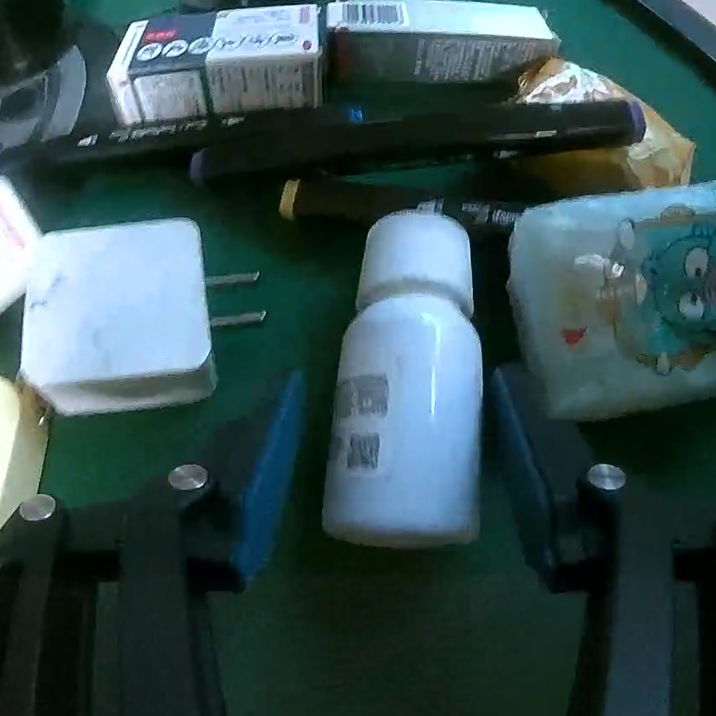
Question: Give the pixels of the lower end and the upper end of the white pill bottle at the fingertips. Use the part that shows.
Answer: column 388, row 547 and column 428, row 212

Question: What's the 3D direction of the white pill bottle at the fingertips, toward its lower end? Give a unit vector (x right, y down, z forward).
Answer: x=-0.16, y=0.91, z=-0.39

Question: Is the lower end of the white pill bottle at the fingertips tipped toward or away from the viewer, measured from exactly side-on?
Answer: toward

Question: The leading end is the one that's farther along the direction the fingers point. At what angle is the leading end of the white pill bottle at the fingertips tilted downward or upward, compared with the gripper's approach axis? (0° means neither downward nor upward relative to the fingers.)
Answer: up by 39°

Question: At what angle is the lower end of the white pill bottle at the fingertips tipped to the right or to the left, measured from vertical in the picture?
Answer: left by 7°

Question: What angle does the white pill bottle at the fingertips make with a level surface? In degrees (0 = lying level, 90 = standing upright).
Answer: 1°

